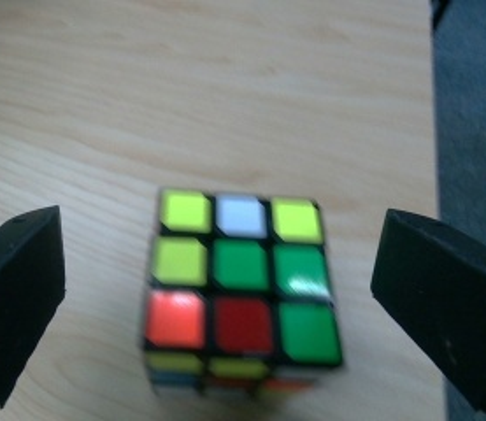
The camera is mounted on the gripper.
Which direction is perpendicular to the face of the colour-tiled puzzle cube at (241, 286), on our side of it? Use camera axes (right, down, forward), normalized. [0.15, -0.57, -0.80]
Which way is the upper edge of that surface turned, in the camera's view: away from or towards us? Away from us
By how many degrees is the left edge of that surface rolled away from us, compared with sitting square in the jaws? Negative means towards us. -1
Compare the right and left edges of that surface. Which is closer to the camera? The left edge
